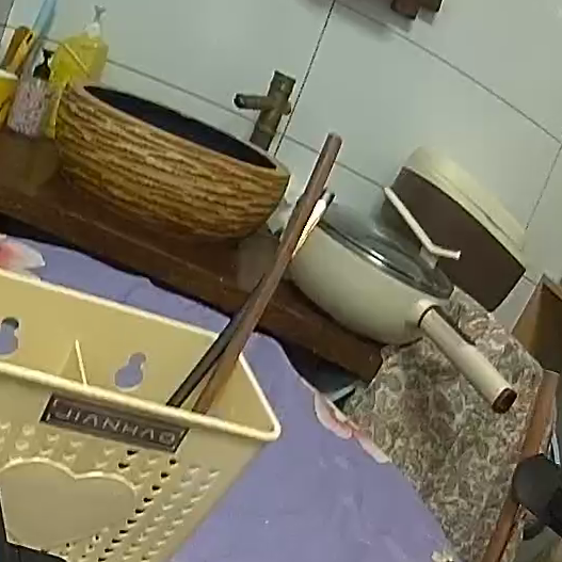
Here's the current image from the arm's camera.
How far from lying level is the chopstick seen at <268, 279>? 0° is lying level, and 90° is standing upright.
60°.
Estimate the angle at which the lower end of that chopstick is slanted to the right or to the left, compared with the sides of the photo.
29° left.
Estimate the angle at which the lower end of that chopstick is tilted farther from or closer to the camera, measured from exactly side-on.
14° closer.
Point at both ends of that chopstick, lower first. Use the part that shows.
<186, 417> and <341, 137>
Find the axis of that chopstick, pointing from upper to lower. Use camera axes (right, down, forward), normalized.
x=-0.49, y=0.84, z=-0.24
